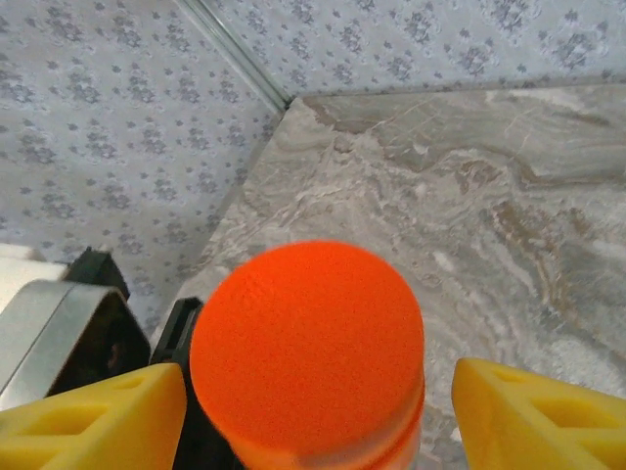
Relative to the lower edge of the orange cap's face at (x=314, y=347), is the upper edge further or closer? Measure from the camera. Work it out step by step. Normal (right, down, forward): [-0.07, -0.65, -0.75]
Result: Further
